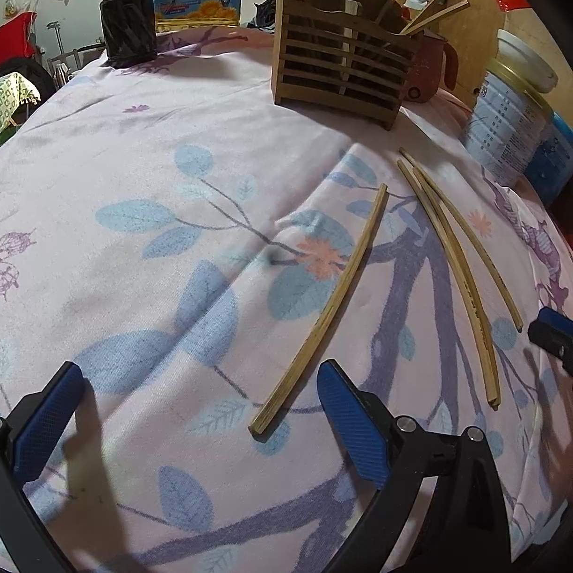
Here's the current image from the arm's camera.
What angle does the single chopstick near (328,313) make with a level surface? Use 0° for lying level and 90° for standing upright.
1 degree
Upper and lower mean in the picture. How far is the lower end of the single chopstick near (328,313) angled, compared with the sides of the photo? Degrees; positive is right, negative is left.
-29
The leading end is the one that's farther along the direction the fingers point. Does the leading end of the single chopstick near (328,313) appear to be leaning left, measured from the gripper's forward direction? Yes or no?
no
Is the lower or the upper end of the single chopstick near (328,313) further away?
the upper end
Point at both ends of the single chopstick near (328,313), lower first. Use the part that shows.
(252,433) and (386,185)
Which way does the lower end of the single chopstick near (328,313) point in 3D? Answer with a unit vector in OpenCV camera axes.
[-0.48, 0.67, -0.57]
